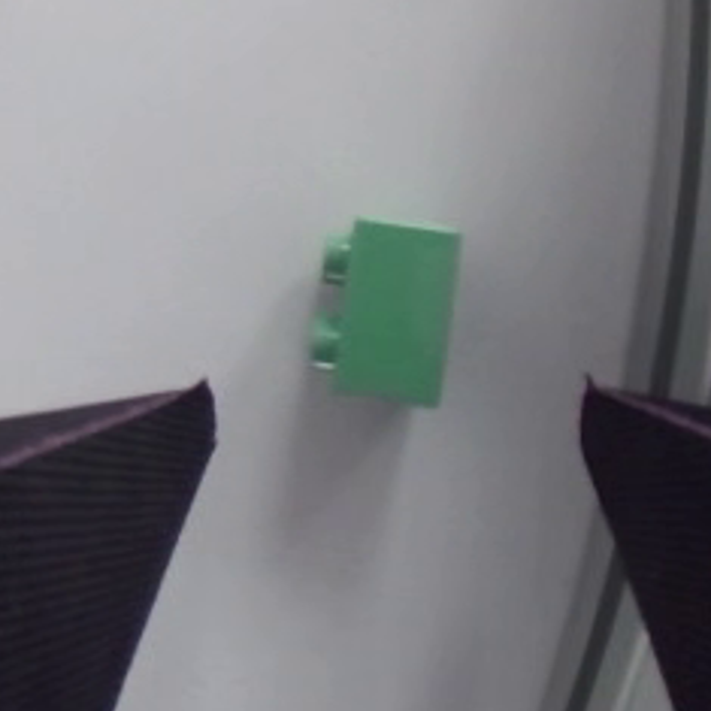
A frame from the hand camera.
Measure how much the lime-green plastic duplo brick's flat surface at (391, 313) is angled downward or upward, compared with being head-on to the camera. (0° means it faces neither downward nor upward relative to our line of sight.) Down by 5°.
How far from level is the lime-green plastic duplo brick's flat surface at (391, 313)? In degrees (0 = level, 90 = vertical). 5°.
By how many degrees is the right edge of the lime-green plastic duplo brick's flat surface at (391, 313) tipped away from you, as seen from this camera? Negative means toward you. -1
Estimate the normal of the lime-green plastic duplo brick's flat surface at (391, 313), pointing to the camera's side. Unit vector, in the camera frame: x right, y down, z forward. (-0.06, 0.15, -0.99)
